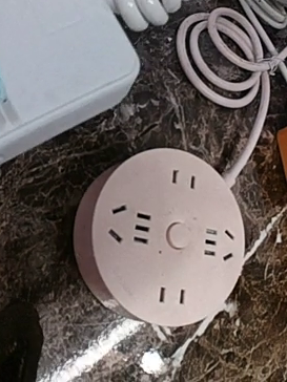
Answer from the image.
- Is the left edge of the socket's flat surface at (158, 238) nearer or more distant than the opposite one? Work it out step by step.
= Normal (right, down, forward): (0.47, -0.19, -0.86)
Result: Nearer
